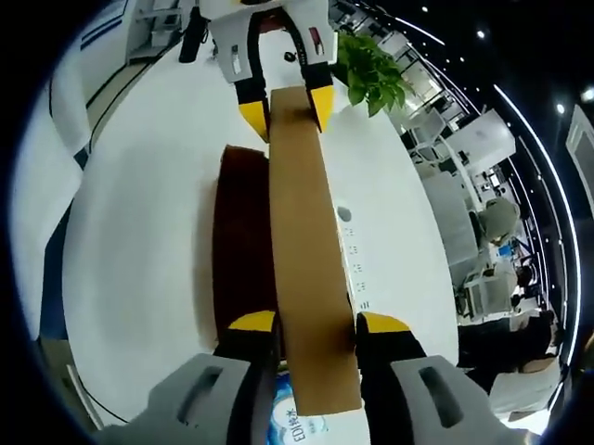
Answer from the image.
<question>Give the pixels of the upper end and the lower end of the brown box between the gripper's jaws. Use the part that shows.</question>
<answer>(289, 87) and (325, 414)</answer>
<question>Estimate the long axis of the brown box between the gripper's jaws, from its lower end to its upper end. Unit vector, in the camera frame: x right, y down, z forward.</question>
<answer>x=-0.09, y=-0.91, z=0.40</answer>
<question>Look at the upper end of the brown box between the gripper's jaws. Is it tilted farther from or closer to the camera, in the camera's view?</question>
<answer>farther</answer>
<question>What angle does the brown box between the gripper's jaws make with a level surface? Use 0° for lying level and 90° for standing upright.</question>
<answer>1°</answer>
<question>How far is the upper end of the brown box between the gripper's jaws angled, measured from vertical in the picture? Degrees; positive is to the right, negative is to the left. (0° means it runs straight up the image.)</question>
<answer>-6</answer>
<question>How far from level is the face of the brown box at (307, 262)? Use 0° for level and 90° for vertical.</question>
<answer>33°</answer>
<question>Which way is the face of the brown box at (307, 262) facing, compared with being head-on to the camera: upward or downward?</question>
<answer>up</answer>
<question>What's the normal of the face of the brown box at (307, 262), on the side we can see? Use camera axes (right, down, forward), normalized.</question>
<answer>x=-0.10, y=-0.39, z=-0.92</answer>
